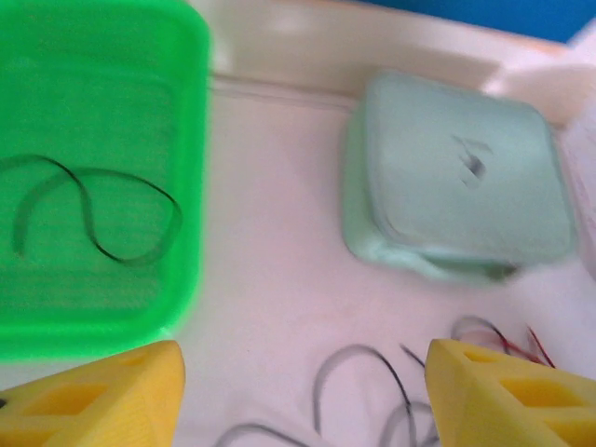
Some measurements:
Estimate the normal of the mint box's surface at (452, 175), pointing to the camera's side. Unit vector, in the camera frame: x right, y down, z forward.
[0.23, -0.33, -0.91]

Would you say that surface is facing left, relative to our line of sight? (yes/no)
no

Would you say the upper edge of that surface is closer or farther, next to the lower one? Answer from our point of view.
farther

